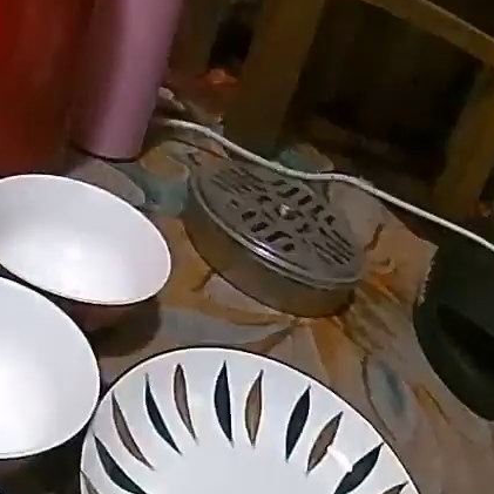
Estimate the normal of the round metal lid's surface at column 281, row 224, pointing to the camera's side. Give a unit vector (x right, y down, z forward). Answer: x=0.40, y=-0.79, z=-0.46
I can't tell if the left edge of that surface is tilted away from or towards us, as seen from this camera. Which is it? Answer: towards
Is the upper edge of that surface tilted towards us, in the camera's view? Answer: nope
